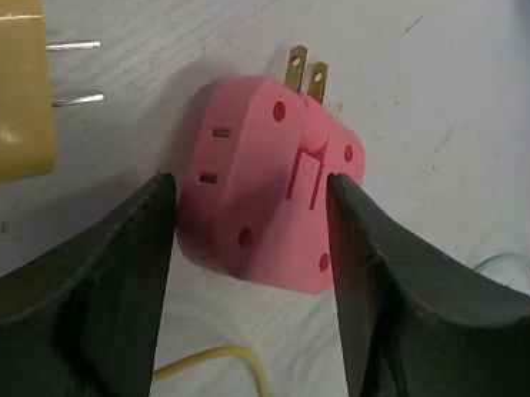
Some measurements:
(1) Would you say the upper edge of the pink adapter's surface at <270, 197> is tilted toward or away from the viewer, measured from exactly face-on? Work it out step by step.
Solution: Normal (right, down, forward): x=0.71, y=0.19, z=-0.68
Result: toward
